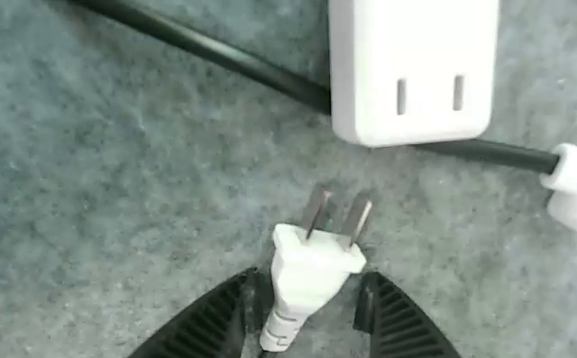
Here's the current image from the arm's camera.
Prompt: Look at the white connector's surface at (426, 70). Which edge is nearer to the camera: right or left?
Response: Left

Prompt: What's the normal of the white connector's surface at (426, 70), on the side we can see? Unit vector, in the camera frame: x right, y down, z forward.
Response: [0.11, 0.16, -0.98]

